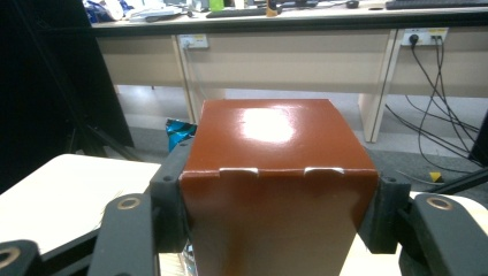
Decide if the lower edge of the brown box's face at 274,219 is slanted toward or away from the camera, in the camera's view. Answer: Away.
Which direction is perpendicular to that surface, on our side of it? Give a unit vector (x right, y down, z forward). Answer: x=0.01, y=0.52, z=-0.85
